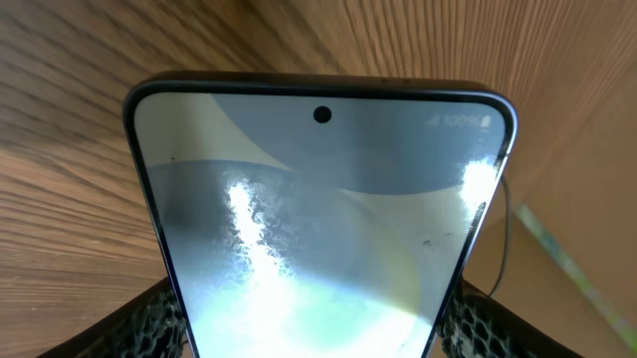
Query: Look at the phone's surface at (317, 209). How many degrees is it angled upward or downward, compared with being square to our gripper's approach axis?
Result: downward by 3 deg
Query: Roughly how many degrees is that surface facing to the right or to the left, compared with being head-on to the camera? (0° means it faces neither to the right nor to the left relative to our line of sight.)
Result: 0 deg
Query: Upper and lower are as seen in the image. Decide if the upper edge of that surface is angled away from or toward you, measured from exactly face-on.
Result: toward me
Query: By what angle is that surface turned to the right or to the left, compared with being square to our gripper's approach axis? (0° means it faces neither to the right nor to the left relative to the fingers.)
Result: to the right by 1 deg
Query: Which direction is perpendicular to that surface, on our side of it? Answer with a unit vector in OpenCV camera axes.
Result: x=0.00, y=0.49, z=-0.87
